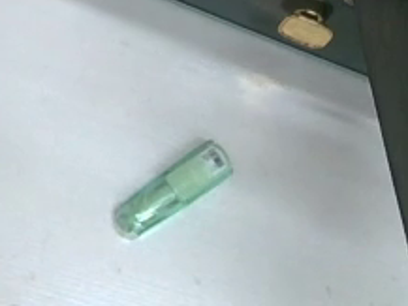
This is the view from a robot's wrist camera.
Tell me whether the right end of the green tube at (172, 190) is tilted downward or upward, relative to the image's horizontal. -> upward
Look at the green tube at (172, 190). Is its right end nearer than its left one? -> no
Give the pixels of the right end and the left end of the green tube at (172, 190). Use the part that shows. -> (226, 154) and (116, 228)
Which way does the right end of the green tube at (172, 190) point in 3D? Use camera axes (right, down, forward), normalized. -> (0.75, -0.47, 0.47)
